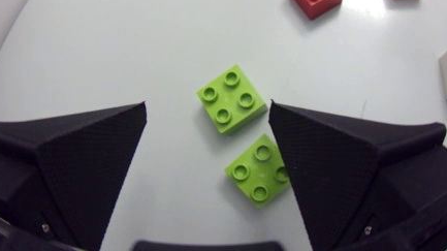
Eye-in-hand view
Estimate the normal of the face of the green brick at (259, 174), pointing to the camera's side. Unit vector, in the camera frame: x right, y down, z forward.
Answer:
x=-0.26, y=-0.14, z=-0.96
